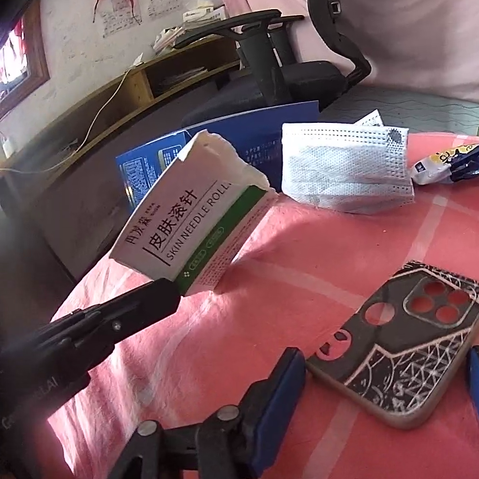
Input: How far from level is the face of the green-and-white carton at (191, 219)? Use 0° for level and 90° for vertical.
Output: 86 degrees
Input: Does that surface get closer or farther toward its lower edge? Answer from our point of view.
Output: Farther
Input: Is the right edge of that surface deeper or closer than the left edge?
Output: Deeper
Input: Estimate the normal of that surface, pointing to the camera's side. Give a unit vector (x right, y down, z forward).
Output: x=0.28, y=0.50, z=-0.82
